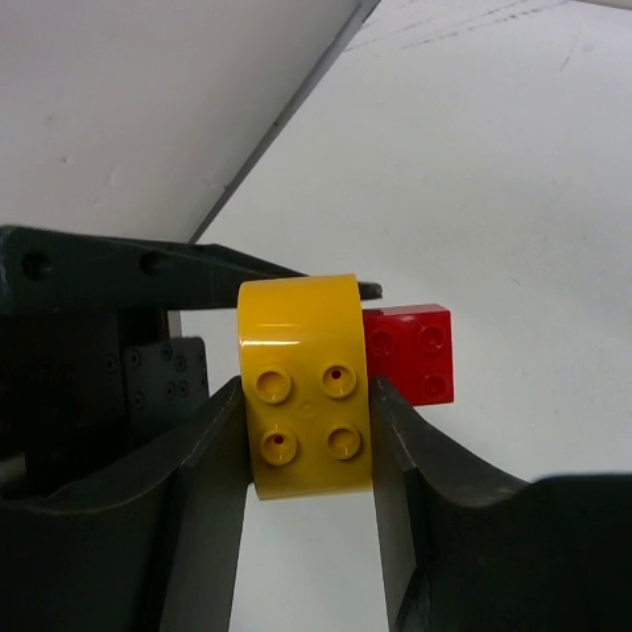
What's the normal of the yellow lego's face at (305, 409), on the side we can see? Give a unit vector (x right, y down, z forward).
(0.00, 0.10, -1.00)
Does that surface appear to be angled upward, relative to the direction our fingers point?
Yes.
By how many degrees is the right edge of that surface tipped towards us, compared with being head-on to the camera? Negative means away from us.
1
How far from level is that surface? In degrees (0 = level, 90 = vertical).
43°.
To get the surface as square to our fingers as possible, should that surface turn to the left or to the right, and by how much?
Turn it 3° left.
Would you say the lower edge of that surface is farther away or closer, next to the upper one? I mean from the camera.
Farther away.
